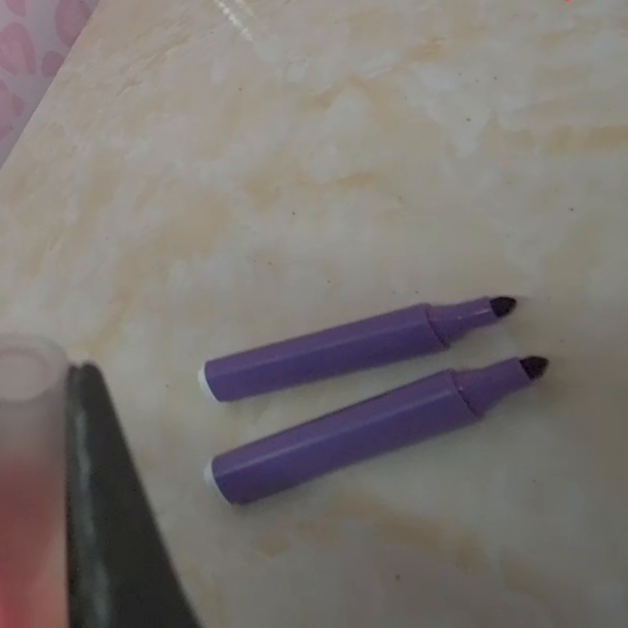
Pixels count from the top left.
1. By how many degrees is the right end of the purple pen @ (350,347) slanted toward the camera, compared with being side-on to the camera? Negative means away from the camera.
21
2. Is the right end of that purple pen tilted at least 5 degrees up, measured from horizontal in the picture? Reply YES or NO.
YES
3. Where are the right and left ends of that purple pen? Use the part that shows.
(517,304) and (202,385)
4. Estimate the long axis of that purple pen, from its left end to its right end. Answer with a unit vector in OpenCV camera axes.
x=0.88, y=-0.31, z=-0.36
